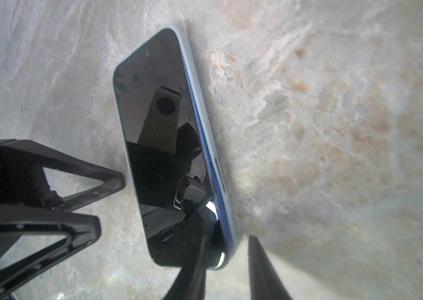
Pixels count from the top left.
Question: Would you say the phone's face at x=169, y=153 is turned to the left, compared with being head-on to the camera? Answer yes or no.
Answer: Yes

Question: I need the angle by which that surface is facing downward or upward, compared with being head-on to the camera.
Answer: 7 degrees down

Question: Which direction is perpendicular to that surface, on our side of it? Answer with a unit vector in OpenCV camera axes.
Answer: x=-0.49, y=0.07, z=-0.87

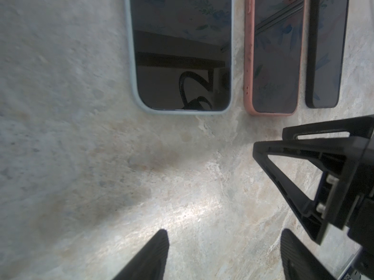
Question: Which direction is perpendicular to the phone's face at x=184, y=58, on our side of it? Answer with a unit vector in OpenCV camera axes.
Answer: x=0.35, y=0.11, z=-0.93

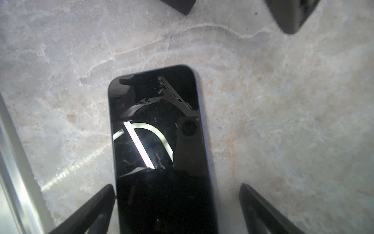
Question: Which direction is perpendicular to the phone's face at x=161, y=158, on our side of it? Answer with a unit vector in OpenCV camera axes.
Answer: x=0.00, y=-0.07, z=-1.00

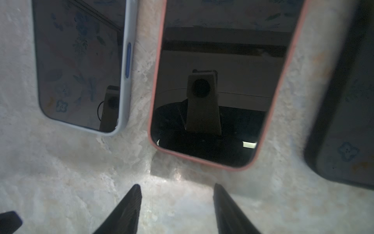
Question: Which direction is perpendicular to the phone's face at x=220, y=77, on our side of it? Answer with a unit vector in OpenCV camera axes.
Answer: x=-0.11, y=0.19, z=-0.98

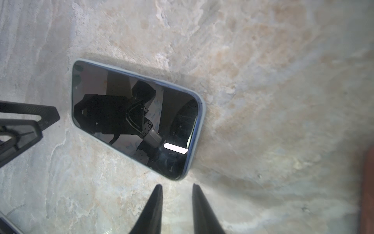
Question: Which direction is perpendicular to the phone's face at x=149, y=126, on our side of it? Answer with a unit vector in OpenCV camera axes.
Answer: x=-0.26, y=0.15, z=-0.95

